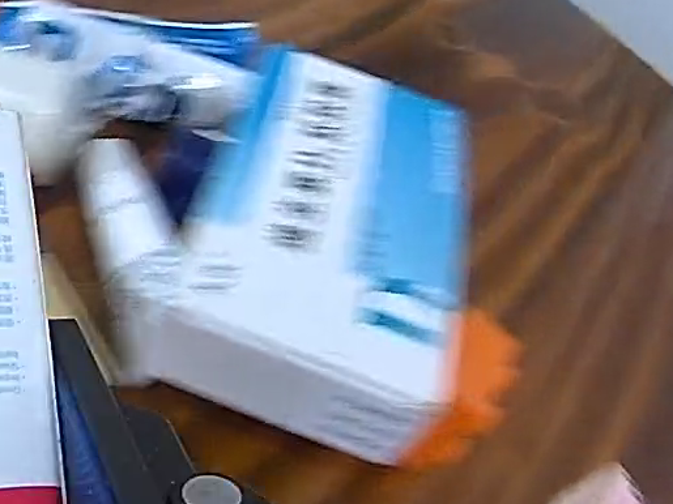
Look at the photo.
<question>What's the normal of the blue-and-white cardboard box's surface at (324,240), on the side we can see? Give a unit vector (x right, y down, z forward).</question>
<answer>x=0.35, y=-0.66, z=-0.66</answer>
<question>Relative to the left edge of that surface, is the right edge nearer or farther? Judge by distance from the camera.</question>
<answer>farther</answer>
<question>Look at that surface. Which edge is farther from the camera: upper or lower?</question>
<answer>upper</answer>
